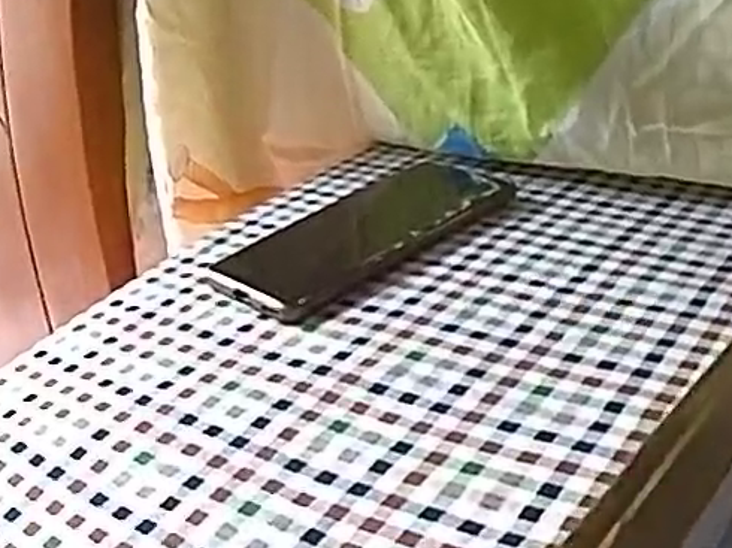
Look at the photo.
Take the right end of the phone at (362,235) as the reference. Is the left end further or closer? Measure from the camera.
closer
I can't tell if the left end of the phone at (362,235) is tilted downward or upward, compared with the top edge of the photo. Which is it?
downward
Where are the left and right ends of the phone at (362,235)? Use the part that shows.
(222,307) and (506,168)
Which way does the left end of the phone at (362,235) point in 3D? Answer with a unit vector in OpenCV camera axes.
x=-0.77, y=0.38, z=-0.52
